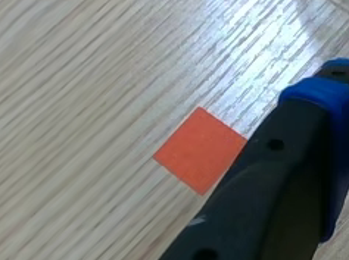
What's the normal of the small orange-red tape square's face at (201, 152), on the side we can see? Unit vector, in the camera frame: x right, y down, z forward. [-0.29, -0.35, -0.89]
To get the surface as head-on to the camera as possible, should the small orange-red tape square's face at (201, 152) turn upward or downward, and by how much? turn it 19° downward
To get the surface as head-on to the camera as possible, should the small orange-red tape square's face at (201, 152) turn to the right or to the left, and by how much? turn it 16° to the right
